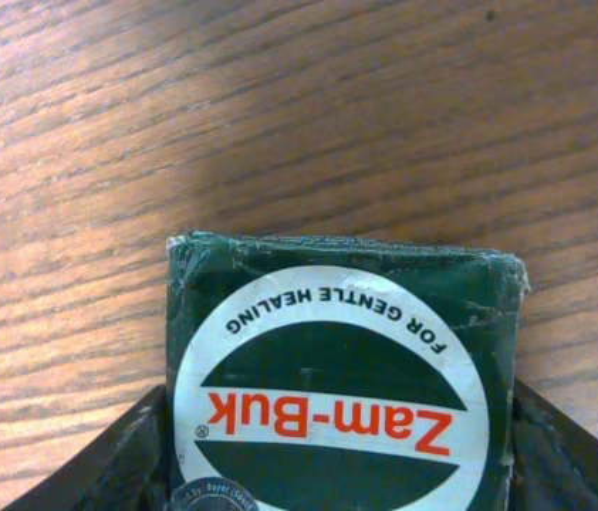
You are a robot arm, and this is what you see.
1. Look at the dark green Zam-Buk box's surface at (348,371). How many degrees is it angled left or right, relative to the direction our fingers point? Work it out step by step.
Normal (right, down, forward): x=-0.12, y=0.02, z=-0.99
Fingers: x=0.05, y=-0.42, z=0.91
Result: 4 deg left.
